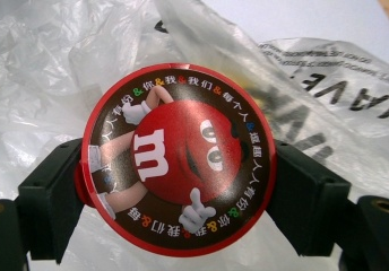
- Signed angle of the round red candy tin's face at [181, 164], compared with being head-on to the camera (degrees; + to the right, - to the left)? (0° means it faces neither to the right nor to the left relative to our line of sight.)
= 9
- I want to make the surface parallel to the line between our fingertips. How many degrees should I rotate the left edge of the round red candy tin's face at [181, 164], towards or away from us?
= turn it away from us by 1°
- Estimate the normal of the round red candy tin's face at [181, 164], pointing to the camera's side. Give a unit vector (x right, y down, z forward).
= x=0.20, y=-0.15, z=-0.97
